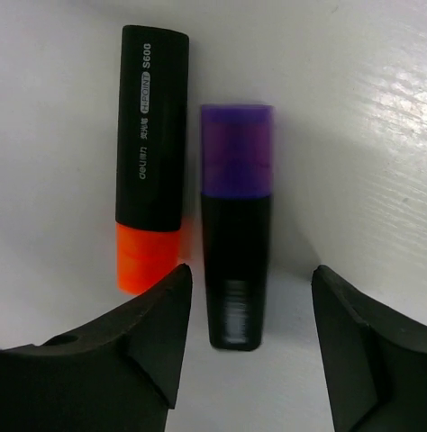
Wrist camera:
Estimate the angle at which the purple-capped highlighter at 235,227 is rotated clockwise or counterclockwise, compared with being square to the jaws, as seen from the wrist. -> 0°
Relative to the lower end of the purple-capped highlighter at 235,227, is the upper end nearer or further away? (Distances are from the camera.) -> nearer
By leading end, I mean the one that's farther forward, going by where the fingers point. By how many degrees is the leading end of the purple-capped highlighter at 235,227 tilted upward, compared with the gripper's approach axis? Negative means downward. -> 59
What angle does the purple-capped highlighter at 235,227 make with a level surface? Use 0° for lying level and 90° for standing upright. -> 2°
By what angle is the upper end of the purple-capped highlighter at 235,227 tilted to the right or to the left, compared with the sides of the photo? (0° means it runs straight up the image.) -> 1° to the left
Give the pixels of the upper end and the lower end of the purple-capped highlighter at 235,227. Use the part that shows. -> 233,104 and 238,350
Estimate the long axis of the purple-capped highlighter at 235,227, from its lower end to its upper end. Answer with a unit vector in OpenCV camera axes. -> [-0.04, -0.95, -0.30]
